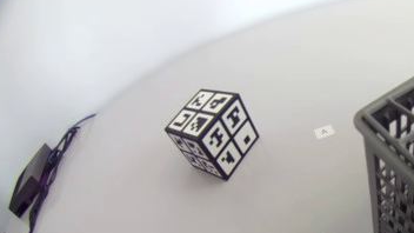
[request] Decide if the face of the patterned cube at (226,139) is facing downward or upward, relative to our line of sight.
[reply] Down.
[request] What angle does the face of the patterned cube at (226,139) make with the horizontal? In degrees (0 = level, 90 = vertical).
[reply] 89°.
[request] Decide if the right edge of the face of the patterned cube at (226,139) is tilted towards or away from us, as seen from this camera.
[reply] Away.
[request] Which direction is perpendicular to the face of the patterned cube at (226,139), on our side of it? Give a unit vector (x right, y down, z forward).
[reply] x=0.60, y=0.14, z=-0.79
